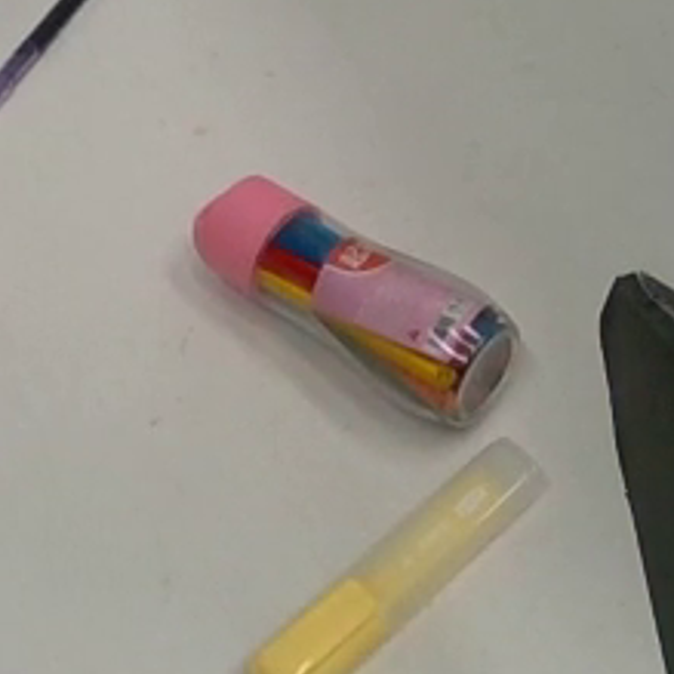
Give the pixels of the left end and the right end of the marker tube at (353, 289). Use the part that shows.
(206, 199) and (503, 381)
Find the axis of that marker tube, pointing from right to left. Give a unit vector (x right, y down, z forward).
[-0.75, -0.48, 0.46]
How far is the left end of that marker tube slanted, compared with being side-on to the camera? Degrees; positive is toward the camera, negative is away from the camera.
-29
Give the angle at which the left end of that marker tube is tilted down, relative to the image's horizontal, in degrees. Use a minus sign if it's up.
-32
